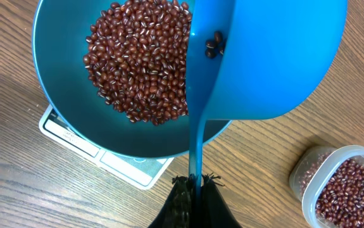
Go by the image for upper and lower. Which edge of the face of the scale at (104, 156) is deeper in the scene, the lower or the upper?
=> the lower edge
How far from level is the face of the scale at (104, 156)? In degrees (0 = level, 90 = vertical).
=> 6°
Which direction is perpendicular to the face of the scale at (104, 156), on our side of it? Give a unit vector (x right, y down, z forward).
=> [0.01, 0.23, -0.97]
